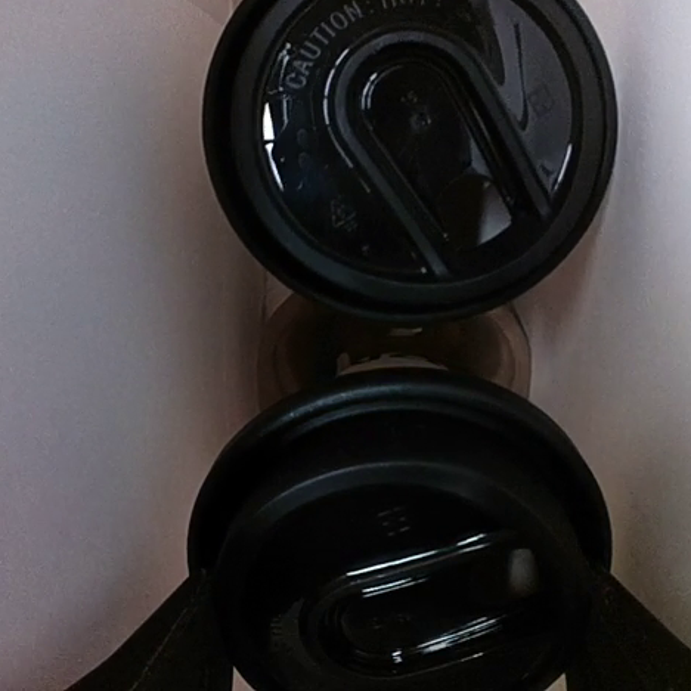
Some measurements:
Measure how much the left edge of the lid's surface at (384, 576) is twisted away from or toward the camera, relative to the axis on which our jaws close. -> Away from the camera by 1 deg
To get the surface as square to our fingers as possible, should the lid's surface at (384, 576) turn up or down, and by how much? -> Turn it down by 19 deg
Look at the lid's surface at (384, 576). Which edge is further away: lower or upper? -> The lower edge
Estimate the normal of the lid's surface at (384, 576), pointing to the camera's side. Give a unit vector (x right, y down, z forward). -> (-0.10, 0.13, -0.99)
